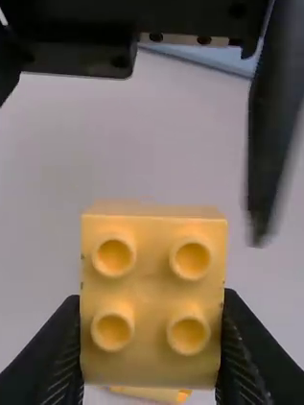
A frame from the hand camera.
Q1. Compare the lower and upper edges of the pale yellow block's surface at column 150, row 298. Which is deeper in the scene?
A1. lower

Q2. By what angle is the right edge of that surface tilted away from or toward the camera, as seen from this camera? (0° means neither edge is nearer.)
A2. 1 degree toward

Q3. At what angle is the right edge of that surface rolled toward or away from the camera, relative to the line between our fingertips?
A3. 1 degree toward

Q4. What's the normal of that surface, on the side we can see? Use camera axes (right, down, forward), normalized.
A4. (-0.01, 0.11, -0.99)

